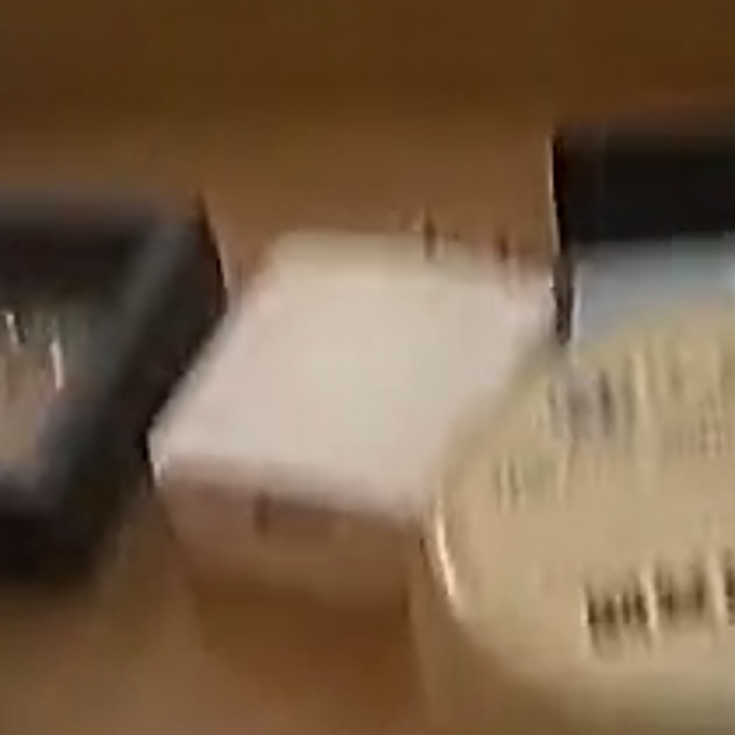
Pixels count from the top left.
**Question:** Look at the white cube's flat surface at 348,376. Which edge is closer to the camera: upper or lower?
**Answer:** the lower edge

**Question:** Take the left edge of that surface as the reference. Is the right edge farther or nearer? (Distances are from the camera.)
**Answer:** nearer

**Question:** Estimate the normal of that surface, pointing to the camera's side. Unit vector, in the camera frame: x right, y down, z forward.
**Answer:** x=-0.21, y=-0.74, z=-0.64

